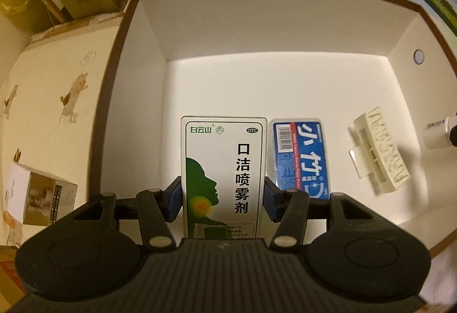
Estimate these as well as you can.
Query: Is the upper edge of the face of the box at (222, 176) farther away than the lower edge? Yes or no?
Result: No
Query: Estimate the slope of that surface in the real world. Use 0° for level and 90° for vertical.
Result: 21°
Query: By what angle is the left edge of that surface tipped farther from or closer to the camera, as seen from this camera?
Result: Closer by 1°
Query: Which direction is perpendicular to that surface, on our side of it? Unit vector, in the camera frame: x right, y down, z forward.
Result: [0.05, 0.13, -0.99]
